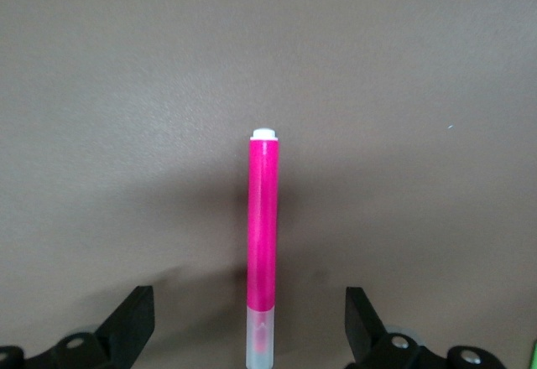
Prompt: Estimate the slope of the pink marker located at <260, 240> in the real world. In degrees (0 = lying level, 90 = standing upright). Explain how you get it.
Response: Ends: upper <262, 128>; lower <258, 368>
Axis, lower to upper (right, down, forward): x=0.02, y=-0.99, z=-0.11
Up: x=0.15, y=0.11, z=-0.98
Result: 0 degrees

